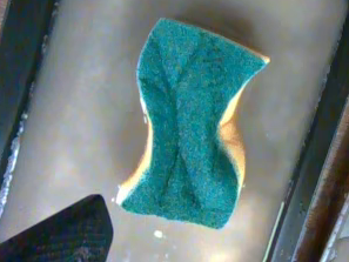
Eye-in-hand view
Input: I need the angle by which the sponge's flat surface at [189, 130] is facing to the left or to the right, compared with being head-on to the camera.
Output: To the left by 7 degrees.
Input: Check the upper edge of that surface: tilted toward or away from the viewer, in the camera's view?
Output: Toward the viewer.
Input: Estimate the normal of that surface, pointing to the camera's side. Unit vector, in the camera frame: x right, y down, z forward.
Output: [-0.15, 0.24, -0.96]
